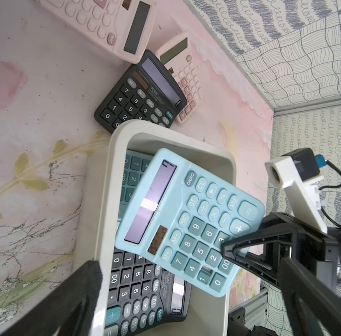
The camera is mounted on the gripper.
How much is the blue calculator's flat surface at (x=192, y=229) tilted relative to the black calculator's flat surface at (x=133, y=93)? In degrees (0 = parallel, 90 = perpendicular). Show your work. Normal (right, down, forward): [-0.09, 0.04, -0.99]
Other normal: [0.60, 0.10, -0.79]
Result: 42°
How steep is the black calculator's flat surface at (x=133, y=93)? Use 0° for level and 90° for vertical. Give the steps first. Normal (right, down, forward): [0.60, 0.10, -0.79]
Up: [0.65, 0.00, -0.76]
Result: 6°
